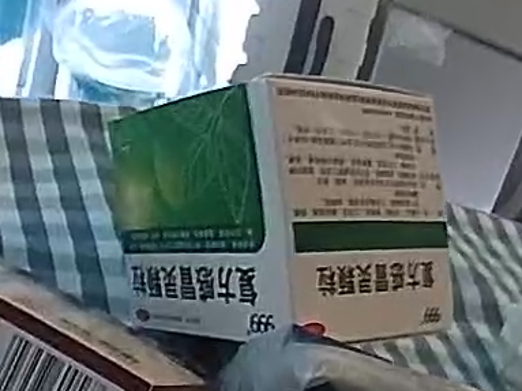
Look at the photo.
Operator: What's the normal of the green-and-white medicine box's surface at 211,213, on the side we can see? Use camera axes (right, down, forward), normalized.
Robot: [-0.59, -0.02, -0.81]
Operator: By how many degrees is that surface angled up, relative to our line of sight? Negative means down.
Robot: 0
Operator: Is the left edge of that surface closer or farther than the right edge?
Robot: Farther.
